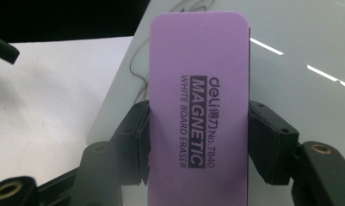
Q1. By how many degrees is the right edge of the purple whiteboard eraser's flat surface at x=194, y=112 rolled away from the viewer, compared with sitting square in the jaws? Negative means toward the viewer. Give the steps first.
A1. Normal (right, down, forward): x=-0.17, y=0.00, z=-0.99
Line between the fingertips: x=1.00, y=0.01, z=-0.04
Result: -8

